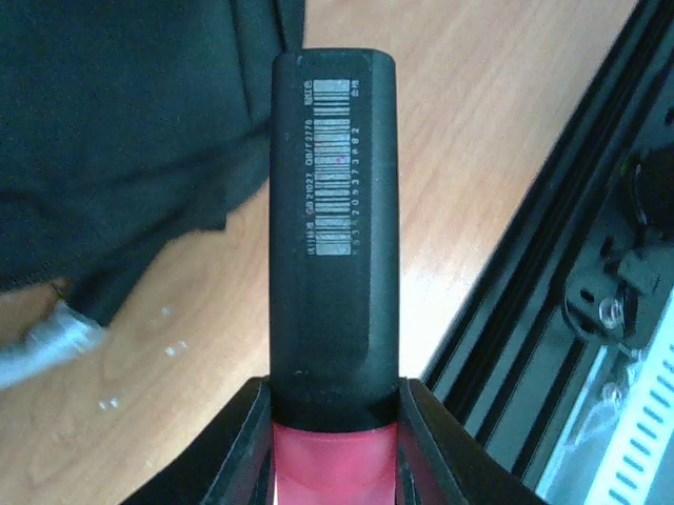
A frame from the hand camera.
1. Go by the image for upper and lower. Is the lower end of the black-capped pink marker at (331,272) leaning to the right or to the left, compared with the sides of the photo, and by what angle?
To the right by 1 deg
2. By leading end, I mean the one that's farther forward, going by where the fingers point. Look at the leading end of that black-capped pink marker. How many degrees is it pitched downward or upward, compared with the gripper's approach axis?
Upward by 66 deg
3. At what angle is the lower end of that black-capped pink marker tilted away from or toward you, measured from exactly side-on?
Away from me by 4 deg
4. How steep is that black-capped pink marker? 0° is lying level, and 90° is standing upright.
8 deg
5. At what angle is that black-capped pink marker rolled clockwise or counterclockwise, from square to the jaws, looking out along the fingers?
Counterclockwise by 1 deg
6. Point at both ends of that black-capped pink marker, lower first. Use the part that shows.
(334,504) and (328,49)
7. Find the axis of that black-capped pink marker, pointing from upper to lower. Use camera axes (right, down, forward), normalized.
(0.01, 1.00, 0.00)
